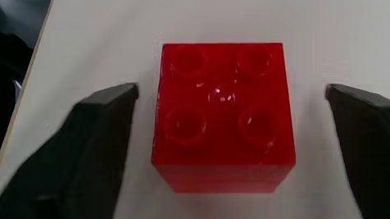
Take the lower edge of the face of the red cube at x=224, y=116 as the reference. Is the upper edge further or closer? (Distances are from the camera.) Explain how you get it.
Normal (right, down, forward): x=-0.07, y=-0.35, z=-0.93
Result: further
